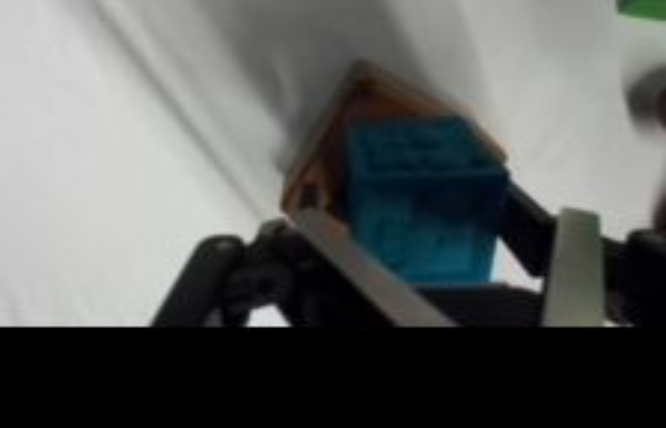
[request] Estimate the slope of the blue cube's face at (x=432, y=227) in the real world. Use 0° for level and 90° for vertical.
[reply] 10 degrees
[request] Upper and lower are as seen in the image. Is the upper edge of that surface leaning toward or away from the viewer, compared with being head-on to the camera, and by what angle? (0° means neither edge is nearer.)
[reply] 27 degrees toward the viewer
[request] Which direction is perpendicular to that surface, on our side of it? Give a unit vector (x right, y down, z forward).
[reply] x=-0.01, y=0.42, z=-0.91
